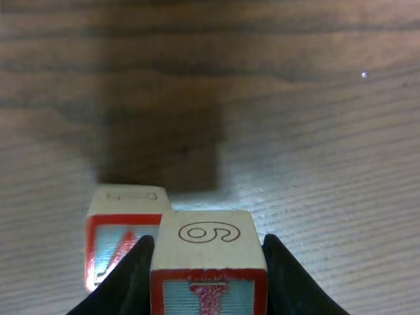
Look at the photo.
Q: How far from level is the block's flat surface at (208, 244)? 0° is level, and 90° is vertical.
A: 81 degrees
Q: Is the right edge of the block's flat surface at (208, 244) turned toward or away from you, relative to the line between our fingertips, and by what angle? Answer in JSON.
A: {"direction": "toward", "degrees": 1}
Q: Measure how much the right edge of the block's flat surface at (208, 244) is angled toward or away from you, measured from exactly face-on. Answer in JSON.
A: {"direction": "none", "degrees": 0}
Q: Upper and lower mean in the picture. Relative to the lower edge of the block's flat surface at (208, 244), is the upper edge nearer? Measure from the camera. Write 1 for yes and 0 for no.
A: 0
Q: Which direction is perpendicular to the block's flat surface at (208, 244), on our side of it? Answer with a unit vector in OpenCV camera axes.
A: (0.00, -0.94, -0.35)
